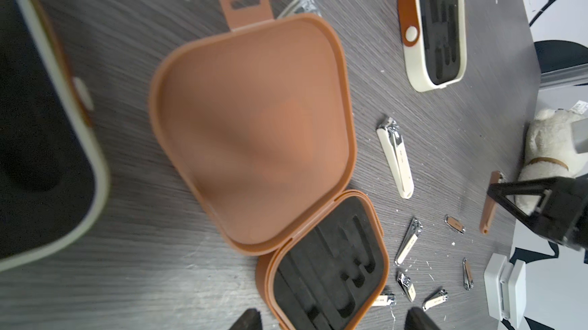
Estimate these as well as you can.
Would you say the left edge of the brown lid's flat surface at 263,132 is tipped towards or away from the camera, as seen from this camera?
Towards
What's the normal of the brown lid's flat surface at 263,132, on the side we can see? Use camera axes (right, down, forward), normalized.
[0.50, 0.12, -0.86]
